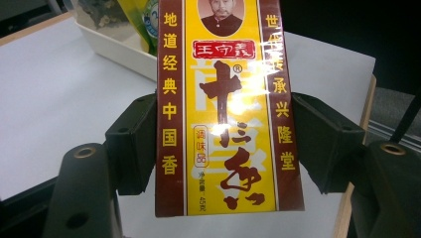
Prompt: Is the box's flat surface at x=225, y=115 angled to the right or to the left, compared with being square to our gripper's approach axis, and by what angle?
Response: 4° right

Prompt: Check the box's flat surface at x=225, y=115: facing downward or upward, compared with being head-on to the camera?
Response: up

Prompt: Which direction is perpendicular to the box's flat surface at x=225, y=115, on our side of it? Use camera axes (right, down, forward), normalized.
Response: (0.05, -0.21, -0.98)

